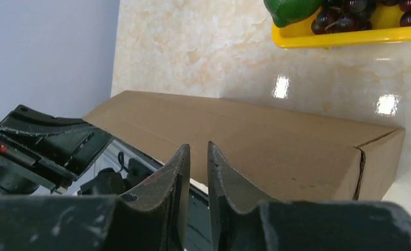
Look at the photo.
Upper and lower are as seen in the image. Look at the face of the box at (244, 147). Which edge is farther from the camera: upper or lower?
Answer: upper
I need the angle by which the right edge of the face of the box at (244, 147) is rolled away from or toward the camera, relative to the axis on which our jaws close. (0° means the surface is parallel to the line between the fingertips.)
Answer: 8° toward
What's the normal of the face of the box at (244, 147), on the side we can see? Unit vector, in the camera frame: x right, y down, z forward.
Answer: [-0.13, -0.88, -0.45]
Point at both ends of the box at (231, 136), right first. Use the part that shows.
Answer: (397, 174) and (88, 102)
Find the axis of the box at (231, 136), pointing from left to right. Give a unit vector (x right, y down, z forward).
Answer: [0.81, 0.18, -0.55]
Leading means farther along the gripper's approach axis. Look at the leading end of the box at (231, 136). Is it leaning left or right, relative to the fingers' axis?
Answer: left
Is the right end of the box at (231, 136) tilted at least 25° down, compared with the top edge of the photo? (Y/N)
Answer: N
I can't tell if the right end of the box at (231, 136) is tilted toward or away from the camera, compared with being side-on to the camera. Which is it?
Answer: toward
